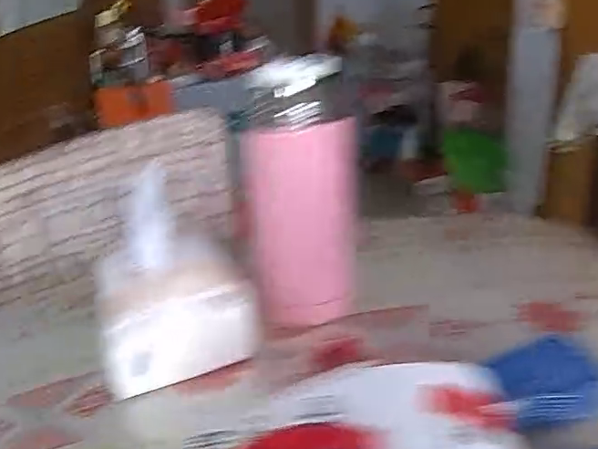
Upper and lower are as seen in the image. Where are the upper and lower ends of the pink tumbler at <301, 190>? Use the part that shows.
<298, 57> and <307, 326>
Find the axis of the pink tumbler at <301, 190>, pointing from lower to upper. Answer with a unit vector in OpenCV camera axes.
x=-0.06, y=-0.97, z=-0.23
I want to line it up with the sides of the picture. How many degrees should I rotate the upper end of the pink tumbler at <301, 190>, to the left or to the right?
Turn it right by 2°
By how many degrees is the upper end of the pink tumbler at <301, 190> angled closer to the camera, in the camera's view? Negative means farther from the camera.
11
